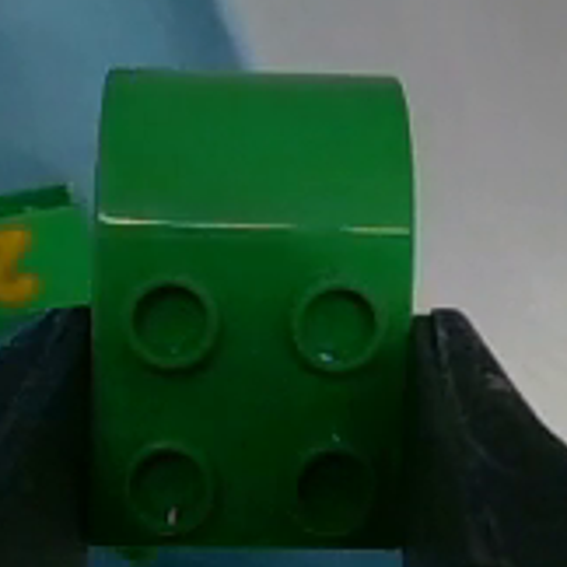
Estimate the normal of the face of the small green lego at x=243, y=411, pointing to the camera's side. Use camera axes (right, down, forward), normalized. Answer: (0.03, 0.20, -0.98)
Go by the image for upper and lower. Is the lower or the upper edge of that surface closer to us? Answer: upper
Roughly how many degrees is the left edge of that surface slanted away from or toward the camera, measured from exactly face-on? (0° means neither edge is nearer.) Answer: 0°
